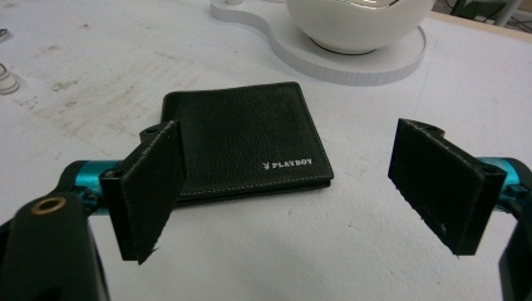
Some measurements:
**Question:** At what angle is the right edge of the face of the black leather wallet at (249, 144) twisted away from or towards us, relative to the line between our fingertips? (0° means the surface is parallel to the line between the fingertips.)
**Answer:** 0°

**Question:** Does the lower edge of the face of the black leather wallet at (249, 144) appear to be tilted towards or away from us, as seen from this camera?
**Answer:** towards

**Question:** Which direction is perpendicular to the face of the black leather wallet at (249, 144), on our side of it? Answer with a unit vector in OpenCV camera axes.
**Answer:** (0.01, -0.62, -0.78)

